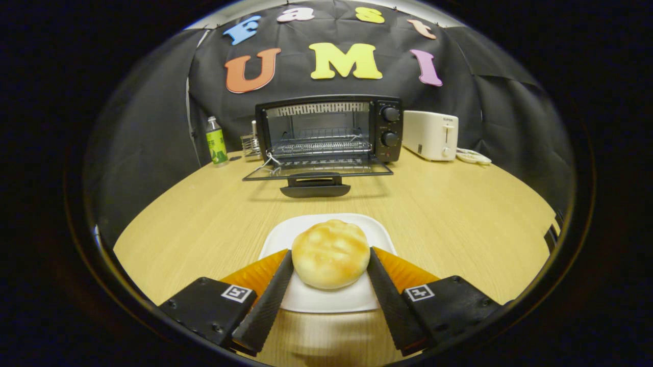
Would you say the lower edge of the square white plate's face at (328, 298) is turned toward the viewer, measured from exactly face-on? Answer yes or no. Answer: yes
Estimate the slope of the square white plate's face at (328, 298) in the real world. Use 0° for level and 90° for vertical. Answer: 3°
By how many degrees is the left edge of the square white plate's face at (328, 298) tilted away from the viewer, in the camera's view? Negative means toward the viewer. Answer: 2
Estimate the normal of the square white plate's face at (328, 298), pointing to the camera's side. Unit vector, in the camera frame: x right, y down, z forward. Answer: x=-0.04, y=-0.87, z=-0.50
